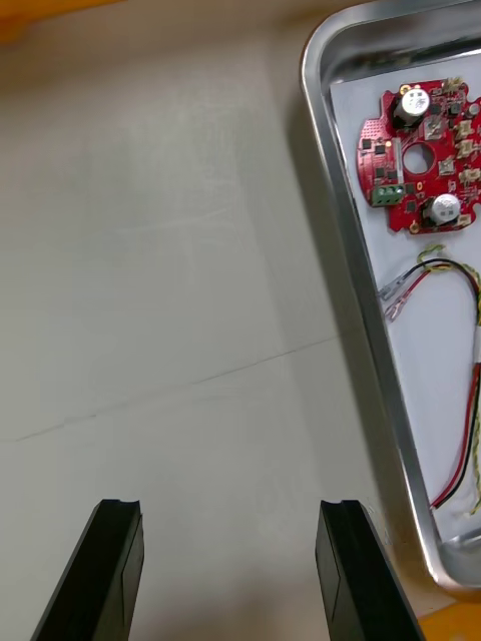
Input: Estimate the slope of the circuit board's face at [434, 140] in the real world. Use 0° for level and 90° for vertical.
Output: 7 degrees
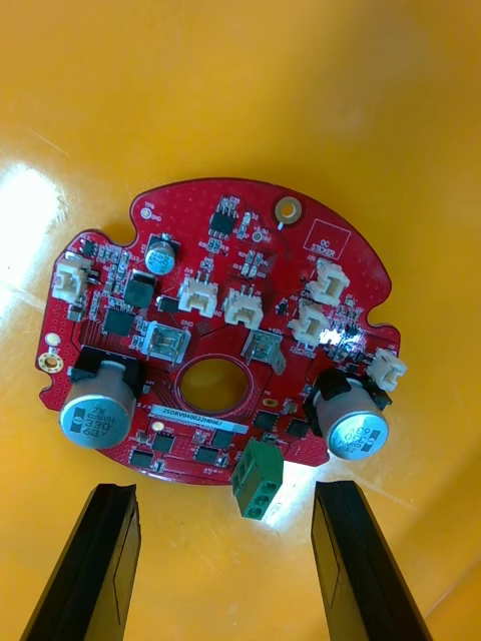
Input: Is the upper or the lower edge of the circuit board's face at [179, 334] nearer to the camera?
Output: The upper edge
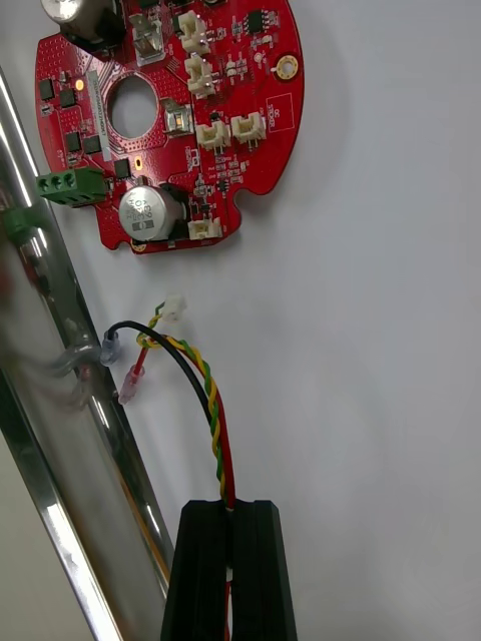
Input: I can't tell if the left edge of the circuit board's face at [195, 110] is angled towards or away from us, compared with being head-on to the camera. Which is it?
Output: Away from us
